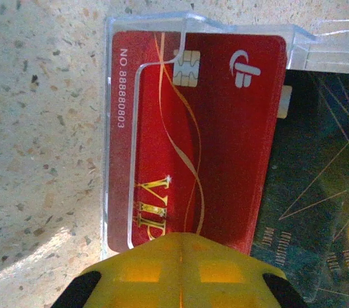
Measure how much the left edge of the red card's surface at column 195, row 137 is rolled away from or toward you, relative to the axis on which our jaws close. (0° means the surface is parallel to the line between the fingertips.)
17 degrees away

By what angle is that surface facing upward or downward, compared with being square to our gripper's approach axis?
13 degrees up

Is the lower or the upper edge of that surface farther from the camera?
Lower

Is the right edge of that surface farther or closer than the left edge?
Closer

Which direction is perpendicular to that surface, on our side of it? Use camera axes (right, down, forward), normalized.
(-0.32, 0.24, -0.92)

